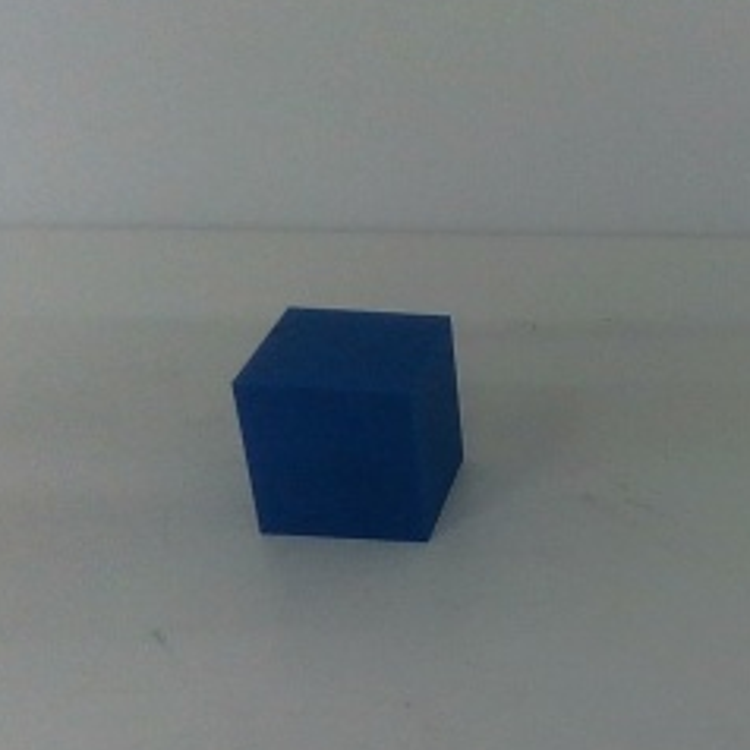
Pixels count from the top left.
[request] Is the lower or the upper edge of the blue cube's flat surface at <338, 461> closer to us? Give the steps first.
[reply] Normal (right, down, forward): [-0.22, 0.55, -0.80]
Result: The upper edge
